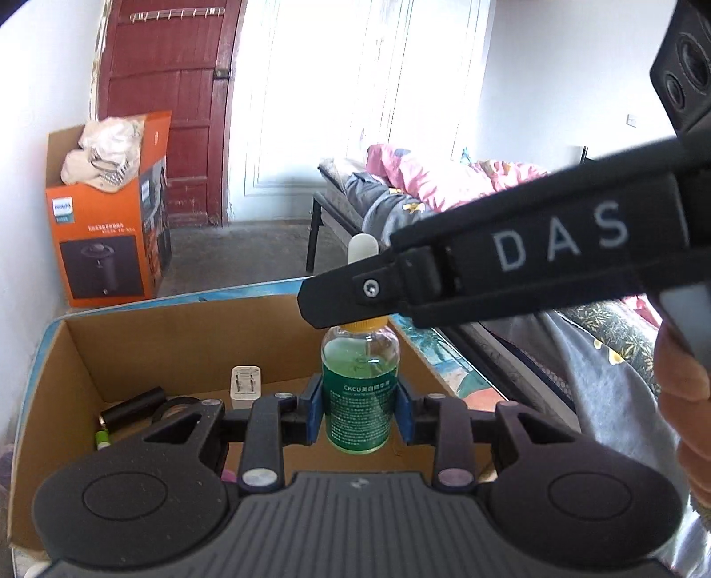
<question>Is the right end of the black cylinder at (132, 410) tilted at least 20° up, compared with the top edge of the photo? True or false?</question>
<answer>true</answer>
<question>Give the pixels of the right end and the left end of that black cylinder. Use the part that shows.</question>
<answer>(165, 392) and (100, 428)</answer>
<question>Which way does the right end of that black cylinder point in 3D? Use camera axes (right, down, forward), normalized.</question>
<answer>[0.66, -0.34, 0.67]</answer>
